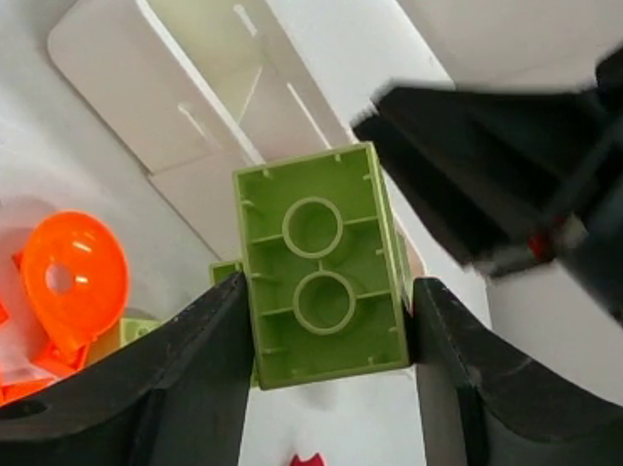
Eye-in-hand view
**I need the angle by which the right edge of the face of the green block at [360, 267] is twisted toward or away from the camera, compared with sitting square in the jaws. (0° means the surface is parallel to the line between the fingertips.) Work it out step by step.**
Normal (right, down, forward): [-0.21, -0.21, -0.96]
Line between the fingertips: [1.00, -0.01, -0.09]
Result: toward by 7°

